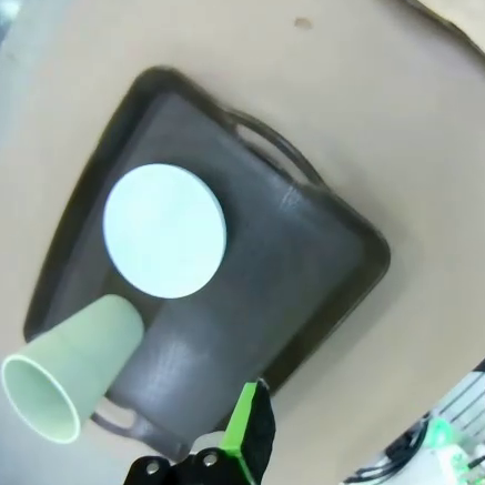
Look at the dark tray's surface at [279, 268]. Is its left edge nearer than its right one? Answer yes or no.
No
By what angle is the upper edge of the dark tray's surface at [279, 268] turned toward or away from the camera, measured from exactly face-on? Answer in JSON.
{"direction": "toward", "degrees": 20}
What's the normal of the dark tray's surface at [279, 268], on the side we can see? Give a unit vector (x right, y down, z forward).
(-0.24, 0.27, -0.93)
